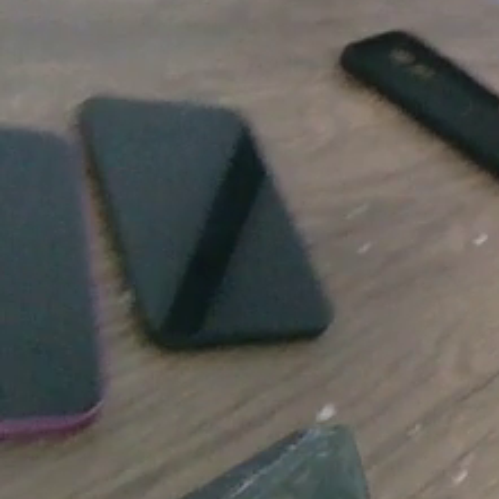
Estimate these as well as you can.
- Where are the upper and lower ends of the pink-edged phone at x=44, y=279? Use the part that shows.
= x=32, y=128 and x=56, y=433
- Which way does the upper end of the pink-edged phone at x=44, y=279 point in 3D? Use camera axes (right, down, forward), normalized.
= x=-0.19, y=-0.70, z=0.69
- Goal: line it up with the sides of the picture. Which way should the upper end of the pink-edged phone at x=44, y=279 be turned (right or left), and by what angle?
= Turn it 4° right
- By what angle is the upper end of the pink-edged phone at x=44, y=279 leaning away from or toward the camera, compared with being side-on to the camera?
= 45° away
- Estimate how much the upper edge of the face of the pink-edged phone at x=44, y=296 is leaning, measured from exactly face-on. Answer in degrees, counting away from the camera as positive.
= 44
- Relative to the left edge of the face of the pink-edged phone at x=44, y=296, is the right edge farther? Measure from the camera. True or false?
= True
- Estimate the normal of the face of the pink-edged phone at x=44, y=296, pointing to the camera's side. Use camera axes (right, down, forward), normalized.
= x=0.28, y=-0.71, z=-0.65
